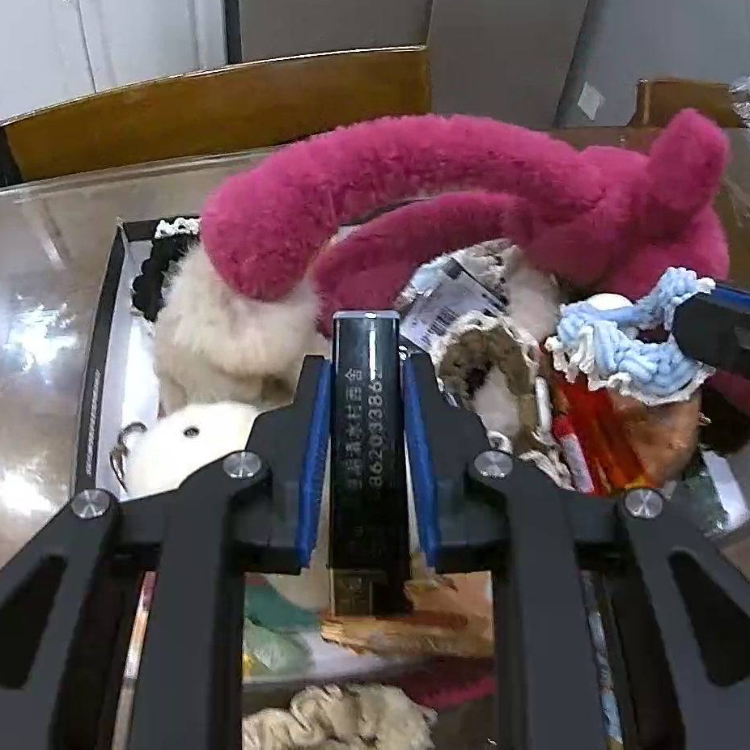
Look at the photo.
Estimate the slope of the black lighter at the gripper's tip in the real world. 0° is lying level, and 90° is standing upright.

13°

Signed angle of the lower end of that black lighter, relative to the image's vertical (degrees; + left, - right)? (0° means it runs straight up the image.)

-2

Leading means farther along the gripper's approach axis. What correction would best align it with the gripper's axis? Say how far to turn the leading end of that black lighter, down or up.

turn it down by 43°

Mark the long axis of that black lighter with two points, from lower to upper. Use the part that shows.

(373, 615) and (364, 312)

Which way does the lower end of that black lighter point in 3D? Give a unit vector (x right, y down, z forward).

[0.03, 0.96, -0.27]

